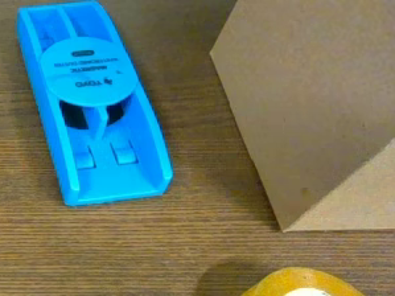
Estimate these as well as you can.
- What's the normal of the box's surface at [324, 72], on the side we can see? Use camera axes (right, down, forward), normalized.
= (-0.89, 0.03, -0.46)
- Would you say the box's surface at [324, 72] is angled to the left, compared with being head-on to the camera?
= Yep.
